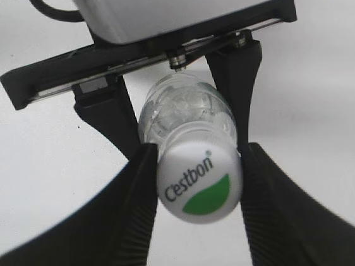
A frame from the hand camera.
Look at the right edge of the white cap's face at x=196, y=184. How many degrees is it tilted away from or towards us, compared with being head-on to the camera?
Towards us by 9 degrees.
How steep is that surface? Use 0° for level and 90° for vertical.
15 degrees.
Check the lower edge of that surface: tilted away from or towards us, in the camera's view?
Away from us.
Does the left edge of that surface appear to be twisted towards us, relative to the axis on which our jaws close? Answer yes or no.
No.
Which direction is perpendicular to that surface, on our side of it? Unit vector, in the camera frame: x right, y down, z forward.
x=-0.20, y=0.27, z=-0.94
